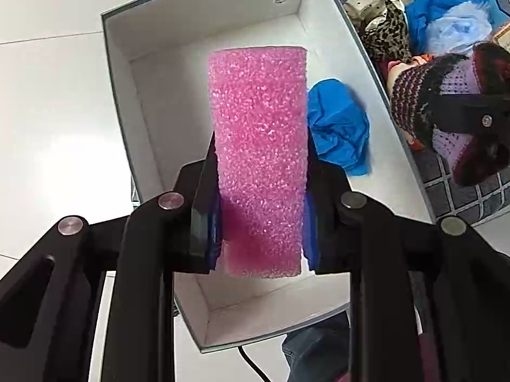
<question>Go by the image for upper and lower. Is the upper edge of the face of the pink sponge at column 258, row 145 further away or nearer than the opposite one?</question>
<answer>Nearer</answer>
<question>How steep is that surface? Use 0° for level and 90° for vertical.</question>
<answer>25 degrees</answer>
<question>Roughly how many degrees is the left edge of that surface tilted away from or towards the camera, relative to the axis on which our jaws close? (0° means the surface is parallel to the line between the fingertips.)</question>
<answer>1 degree away</answer>
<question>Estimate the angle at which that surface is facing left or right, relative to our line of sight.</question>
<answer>0 degrees</answer>
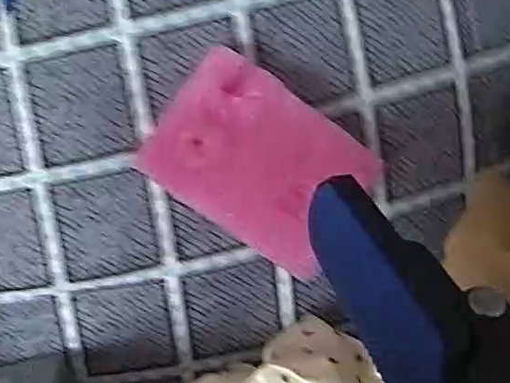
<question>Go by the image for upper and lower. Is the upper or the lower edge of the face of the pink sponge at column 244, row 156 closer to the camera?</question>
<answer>Upper</answer>
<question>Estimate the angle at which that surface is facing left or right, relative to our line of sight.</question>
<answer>9 degrees right</answer>
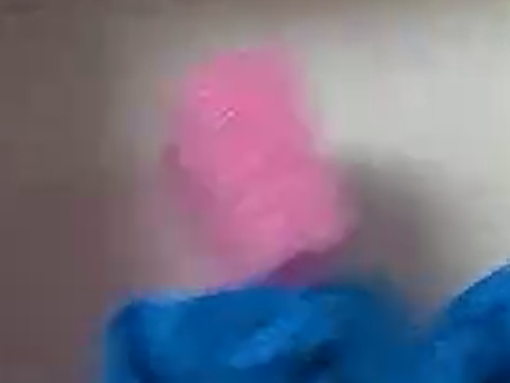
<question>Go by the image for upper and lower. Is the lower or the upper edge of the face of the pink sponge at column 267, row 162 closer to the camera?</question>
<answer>Lower</answer>
